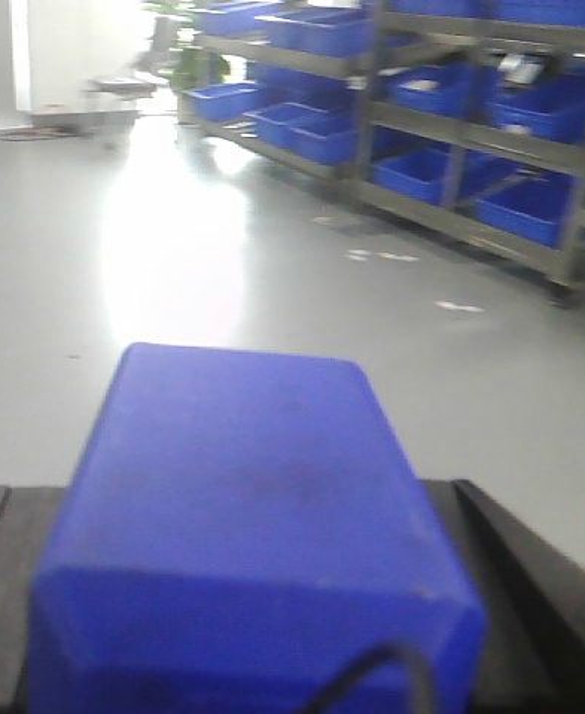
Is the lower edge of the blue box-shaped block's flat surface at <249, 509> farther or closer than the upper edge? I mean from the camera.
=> Closer
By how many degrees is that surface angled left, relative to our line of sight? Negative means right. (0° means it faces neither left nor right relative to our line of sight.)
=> -7
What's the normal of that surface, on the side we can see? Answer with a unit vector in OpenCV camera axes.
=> x=0.10, y=-0.91, z=-0.41
